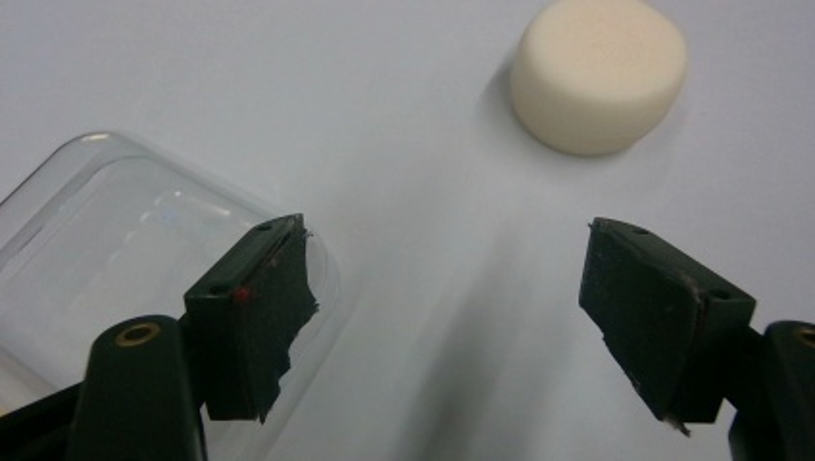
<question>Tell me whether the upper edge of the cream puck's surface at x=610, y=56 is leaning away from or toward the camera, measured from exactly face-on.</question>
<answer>away</answer>
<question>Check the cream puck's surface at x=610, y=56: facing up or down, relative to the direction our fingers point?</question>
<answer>up</answer>
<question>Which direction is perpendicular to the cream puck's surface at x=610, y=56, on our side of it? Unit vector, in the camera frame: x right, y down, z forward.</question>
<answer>(-0.02, -0.38, -0.92)</answer>
